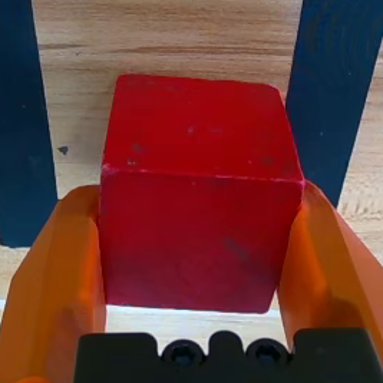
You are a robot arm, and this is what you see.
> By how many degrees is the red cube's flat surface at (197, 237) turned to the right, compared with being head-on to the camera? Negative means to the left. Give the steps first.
Normal (right, down, forward): (0.04, 0.62, -0.78)
Result: 4
